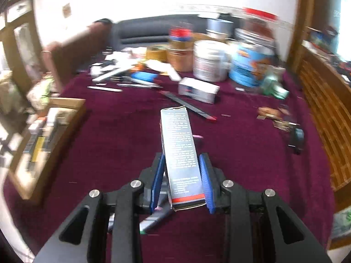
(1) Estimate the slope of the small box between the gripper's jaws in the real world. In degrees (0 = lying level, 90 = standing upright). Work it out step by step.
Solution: Ends: upper x=173, y=107; lower x=188, y=208
Axis, lower to upper (right, down, forward): (-0.12, -0.88, 0.46)
Up: (-0.06, -0.61, -0.79)
Result: 10°.
